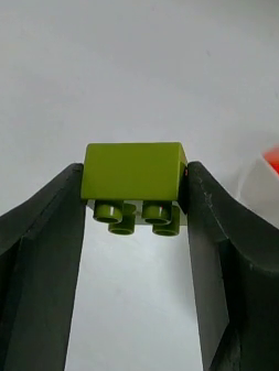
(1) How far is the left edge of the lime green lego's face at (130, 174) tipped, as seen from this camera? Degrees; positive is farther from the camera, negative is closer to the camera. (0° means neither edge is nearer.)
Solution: 12
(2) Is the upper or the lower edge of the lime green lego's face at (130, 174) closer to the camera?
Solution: The lower edge.
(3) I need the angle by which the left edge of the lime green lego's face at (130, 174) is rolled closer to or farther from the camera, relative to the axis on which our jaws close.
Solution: Farther from the camera by 8 degrees.
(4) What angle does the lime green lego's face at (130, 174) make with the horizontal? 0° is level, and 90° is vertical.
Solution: 22 degrees.
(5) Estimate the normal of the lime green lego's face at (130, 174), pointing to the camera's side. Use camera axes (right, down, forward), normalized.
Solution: x=-0.17, y=-0.34, z=-0.93
